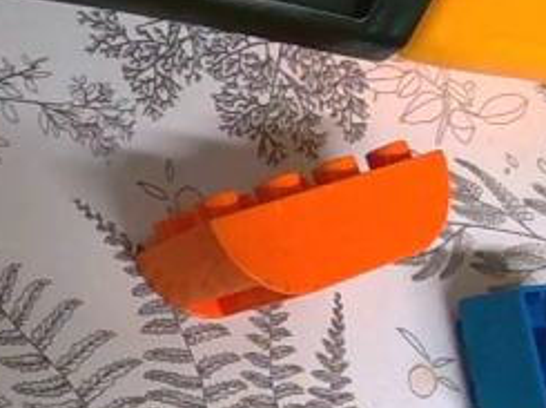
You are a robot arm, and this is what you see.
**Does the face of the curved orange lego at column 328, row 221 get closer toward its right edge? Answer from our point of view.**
No.

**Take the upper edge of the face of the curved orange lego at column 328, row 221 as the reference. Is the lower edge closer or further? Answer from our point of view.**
Closer.

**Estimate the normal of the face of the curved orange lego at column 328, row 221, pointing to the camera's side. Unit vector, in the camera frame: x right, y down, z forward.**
x=0.57, y=-0.27, z=-0.78

